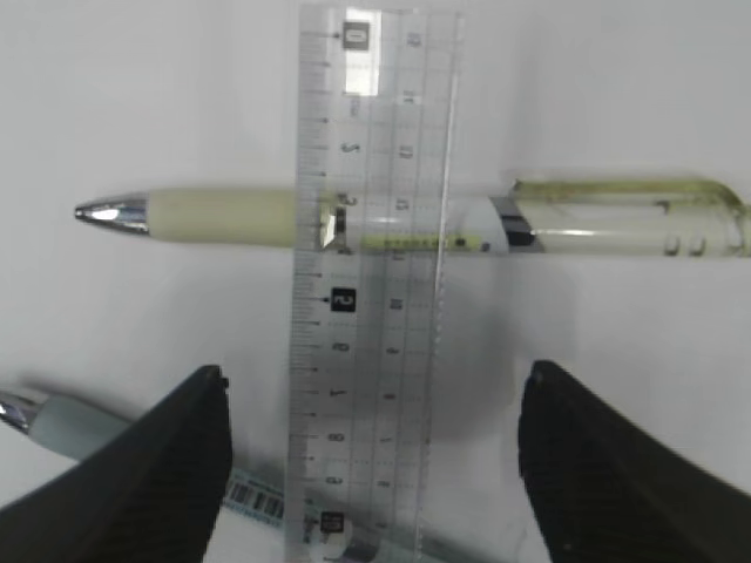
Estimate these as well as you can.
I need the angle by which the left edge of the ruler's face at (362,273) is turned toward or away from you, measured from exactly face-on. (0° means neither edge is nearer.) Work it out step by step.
Normal (right, down, forward): [0.03, 0.22, -0.97]
Result: 0 deg.
